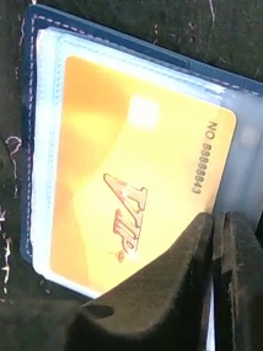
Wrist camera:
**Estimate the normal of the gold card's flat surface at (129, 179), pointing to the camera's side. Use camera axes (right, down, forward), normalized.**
(-0.53, 0.36, -0.77)

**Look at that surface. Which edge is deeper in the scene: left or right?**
left

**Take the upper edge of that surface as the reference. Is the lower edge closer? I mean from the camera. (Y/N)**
N

